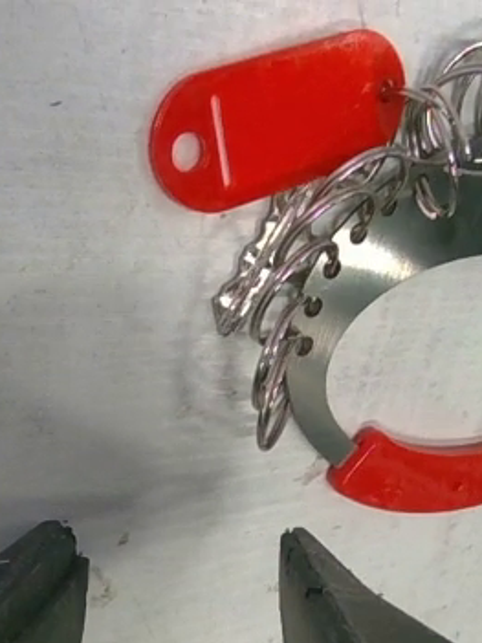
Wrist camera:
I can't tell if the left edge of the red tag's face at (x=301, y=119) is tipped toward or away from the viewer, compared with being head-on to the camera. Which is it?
Toward the viewer

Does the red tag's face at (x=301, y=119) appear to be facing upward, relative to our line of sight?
No

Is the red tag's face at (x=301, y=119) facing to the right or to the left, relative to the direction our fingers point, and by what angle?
33° to the right

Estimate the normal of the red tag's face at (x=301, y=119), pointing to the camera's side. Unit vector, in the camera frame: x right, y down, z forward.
(0.54, 0.30, -0.79)

